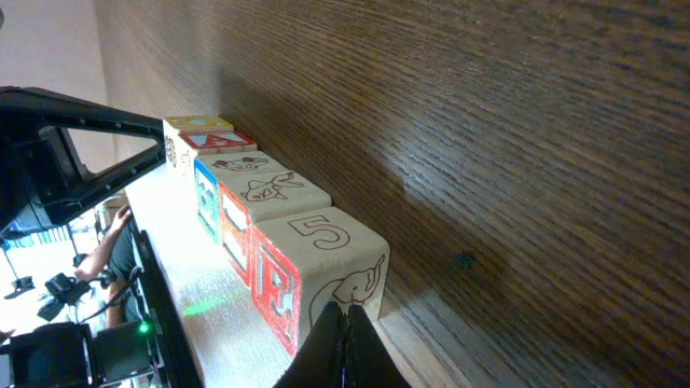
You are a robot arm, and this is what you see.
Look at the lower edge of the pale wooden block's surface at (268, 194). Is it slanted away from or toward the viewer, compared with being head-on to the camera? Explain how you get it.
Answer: Normal (right, down, forward): [0.09, -0.91, -0.40]
Result: Toward
